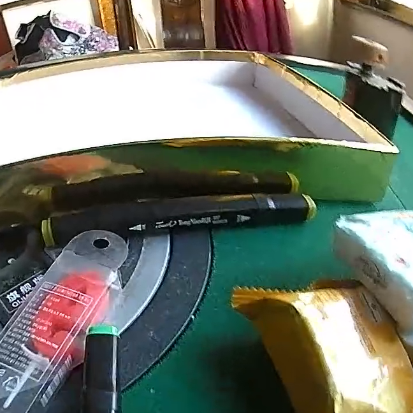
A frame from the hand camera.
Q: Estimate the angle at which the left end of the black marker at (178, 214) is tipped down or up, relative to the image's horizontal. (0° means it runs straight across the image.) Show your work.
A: Ends: left (41, 230); right (316, 211)
Result: 4 deg down
